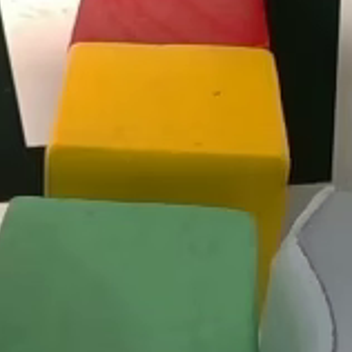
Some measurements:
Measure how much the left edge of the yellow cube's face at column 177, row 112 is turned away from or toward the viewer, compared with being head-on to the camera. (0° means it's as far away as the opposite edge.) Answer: Toward by 4°.
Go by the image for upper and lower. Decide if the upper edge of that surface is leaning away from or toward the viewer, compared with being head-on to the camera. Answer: Away.
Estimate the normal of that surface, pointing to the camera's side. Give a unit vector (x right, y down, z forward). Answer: (0.04, -0.81, -0.59)
